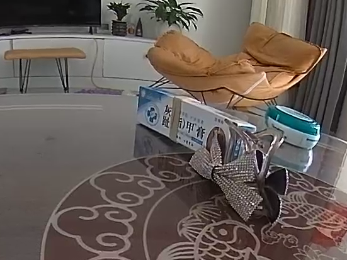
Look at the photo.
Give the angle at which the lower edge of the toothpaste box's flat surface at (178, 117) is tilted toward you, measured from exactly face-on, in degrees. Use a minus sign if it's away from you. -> 3
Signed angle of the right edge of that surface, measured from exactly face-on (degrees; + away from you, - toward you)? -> -52
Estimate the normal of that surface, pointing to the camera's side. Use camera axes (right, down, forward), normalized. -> x=-0.80, y=-0.01, z=-0.61
